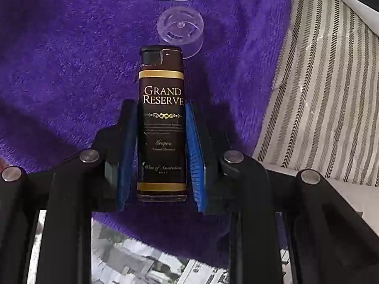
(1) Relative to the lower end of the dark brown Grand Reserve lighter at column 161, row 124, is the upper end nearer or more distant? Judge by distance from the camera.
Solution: more distant
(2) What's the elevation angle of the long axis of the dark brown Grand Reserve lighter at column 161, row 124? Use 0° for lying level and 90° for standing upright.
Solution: 1°
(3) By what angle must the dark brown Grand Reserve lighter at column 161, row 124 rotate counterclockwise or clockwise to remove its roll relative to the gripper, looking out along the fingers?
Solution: 0°
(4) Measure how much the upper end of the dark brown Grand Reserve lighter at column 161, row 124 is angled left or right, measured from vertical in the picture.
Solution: 0°
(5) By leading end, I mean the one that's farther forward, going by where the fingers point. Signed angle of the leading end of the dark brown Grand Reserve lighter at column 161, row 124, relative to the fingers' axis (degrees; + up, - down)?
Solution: 49
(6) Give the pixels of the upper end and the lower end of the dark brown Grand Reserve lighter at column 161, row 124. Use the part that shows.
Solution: column 160, row 45 and column 161, row 201
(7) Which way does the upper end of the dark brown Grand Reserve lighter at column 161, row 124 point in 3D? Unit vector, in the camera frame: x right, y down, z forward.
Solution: [-0.03, -1.00, 0.08]
